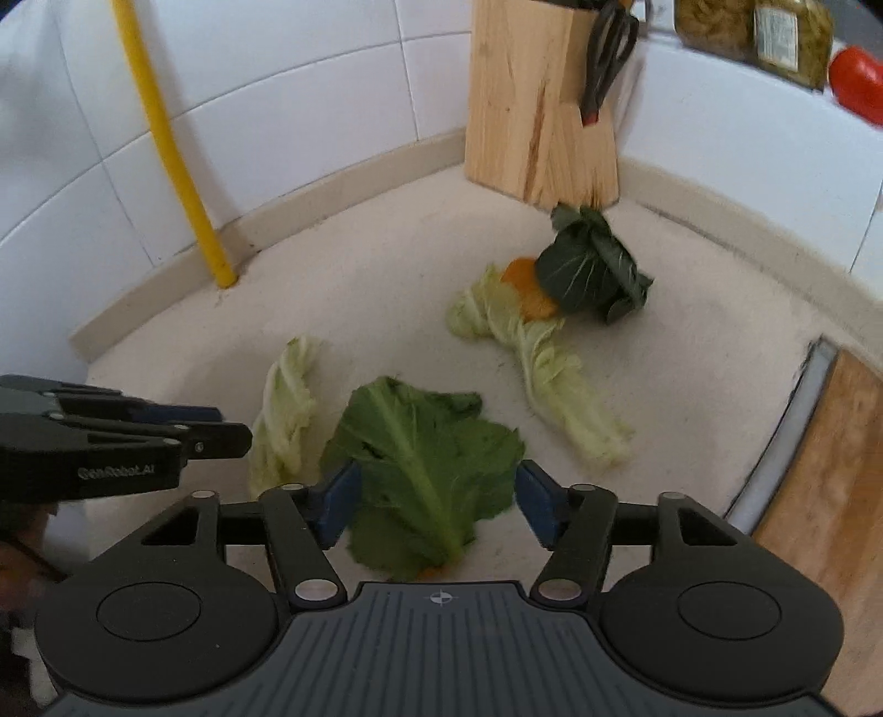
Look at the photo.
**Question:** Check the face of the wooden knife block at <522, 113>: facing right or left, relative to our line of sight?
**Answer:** Left.

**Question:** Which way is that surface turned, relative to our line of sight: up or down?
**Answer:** Down.

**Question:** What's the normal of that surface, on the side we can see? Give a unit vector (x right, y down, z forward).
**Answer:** (-0.78, 0.52, -0.35)

